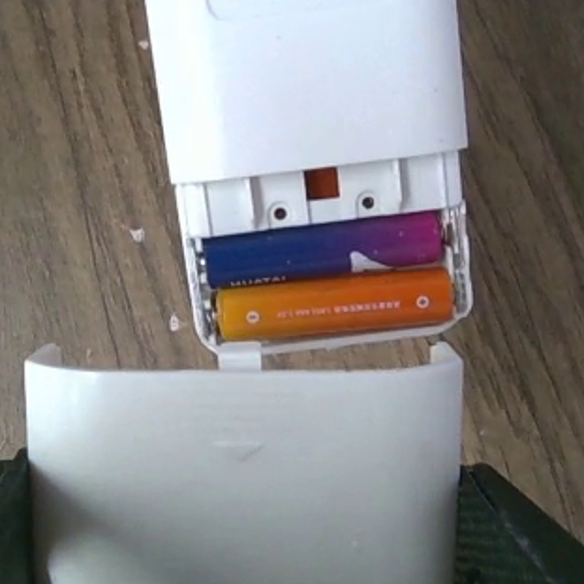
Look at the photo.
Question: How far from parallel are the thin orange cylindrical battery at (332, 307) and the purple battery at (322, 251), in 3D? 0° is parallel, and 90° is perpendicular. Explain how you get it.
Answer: Ends: right (452, 294); left (216, 320)
Axis, left to right (right, down, forward): [0.99, -0.11, -0.04]
Other ends: right (442, 234); left (204, 267)
Other axis, left to right: [0.99, -0.14, 0.01]
Result: 3°

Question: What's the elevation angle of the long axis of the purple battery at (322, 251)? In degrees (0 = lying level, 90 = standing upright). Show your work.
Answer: Ends: right (442, 234); left (204, 267)
Axis, left to right (right, down, forward): [0.99, -0.14, 0.01]
Up: [0.00, -0.10, -1.00]
Result: 0°

